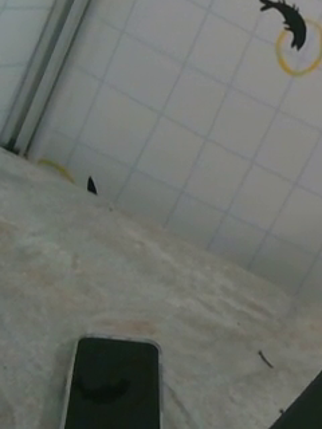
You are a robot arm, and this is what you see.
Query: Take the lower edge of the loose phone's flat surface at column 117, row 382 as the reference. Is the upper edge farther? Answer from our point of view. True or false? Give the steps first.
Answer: Normal (right, down, forward): x=0.33, y=-0.82, z=-0.47
Result: true
